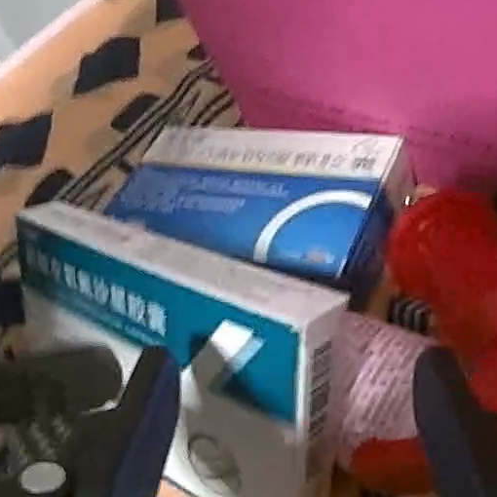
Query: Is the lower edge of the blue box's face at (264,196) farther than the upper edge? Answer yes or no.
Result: No.
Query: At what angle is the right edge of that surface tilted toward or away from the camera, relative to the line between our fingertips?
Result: Toward the camera by 19 deg.
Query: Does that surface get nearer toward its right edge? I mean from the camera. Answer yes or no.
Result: Yes.
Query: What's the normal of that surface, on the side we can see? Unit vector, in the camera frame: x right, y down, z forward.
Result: x=-0.37, y=-0.62, z=-0.69
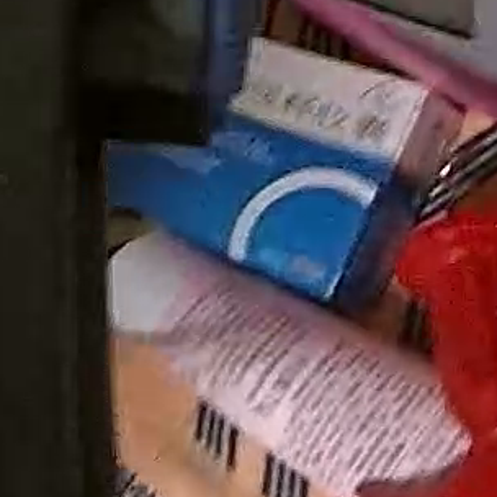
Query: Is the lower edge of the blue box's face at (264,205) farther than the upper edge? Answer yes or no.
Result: No.
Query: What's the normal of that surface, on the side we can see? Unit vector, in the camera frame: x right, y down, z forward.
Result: x=-0.51, y=-0.21, z=-0.84
